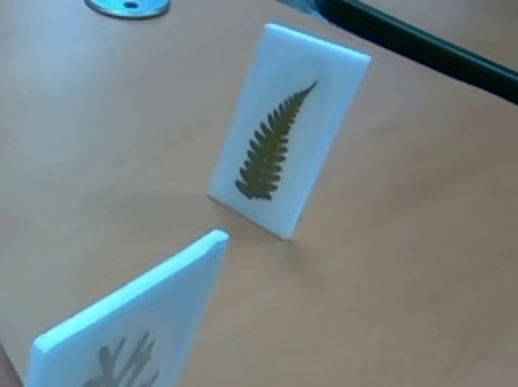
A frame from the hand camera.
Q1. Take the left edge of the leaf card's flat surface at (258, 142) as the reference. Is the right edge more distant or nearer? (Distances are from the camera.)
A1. Nearer

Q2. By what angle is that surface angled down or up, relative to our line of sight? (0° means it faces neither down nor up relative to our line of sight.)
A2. Down by 2 degrees

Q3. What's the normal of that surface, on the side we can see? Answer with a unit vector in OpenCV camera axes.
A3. [-0.43, 0.08, -0.90]

